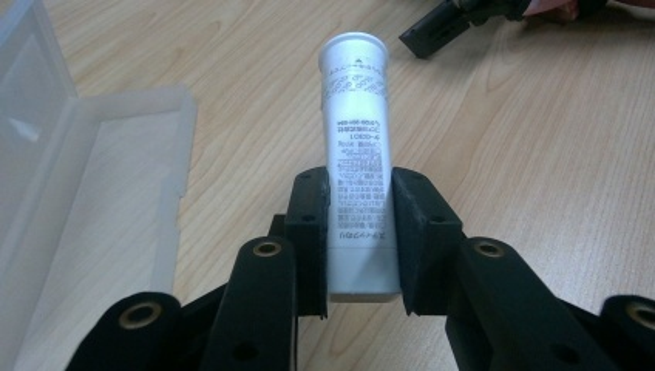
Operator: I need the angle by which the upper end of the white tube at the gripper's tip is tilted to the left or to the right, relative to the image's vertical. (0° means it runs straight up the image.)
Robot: Left by 2 degrees.
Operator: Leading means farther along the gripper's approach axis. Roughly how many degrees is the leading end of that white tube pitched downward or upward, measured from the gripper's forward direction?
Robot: Up by 53 degrees.
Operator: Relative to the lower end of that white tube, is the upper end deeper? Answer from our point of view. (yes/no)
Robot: Yes.
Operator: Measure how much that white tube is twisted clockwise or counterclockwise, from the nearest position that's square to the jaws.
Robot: 0 degrees.
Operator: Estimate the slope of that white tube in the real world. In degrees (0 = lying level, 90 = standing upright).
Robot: 12 degrees.
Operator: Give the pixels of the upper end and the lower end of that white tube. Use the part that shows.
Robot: (353, 32) and (364, 301)
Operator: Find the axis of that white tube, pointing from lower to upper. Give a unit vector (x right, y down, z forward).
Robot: [-0.01, -0.94, 0.34]
